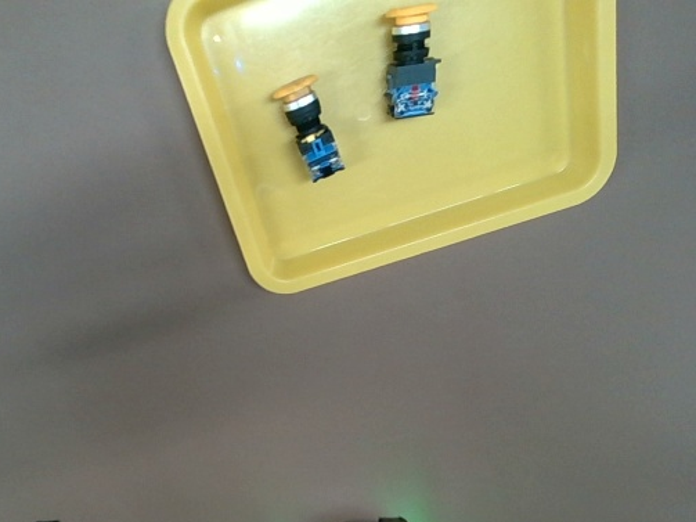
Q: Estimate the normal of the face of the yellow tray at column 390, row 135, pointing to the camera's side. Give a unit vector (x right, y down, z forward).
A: (0.18, 0.34, -0.92)
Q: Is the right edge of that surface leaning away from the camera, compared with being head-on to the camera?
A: yep
